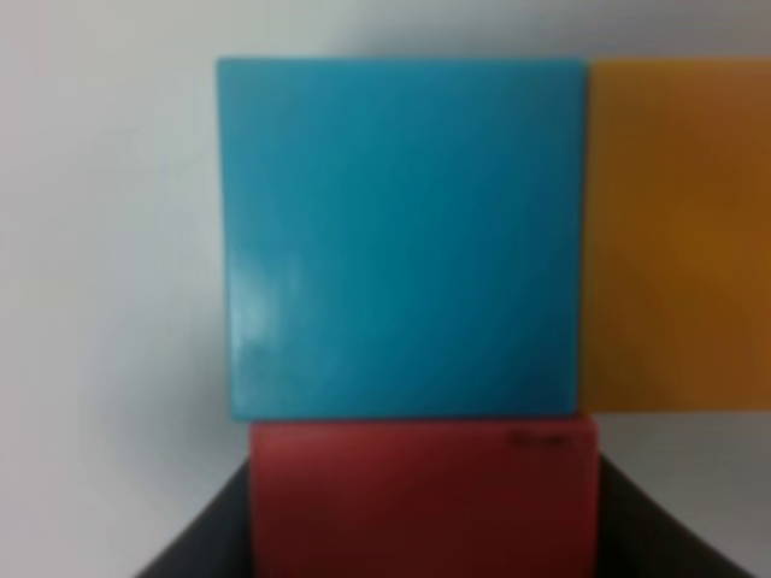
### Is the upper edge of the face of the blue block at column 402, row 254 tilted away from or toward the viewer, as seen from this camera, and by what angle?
toward the viewer by 8°

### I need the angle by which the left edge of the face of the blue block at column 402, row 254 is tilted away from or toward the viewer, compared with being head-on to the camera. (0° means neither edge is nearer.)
toward the viewer by 4°

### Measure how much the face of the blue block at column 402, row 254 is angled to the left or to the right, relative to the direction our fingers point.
to the right by 2°

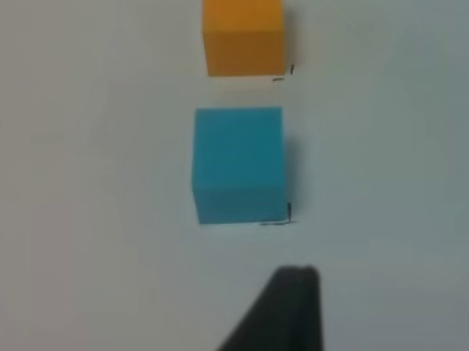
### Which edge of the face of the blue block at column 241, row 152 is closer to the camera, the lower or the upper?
the lower edge

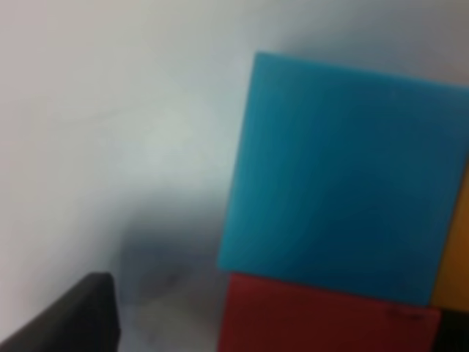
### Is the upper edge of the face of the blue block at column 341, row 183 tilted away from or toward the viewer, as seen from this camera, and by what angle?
toward the viewer by 8°

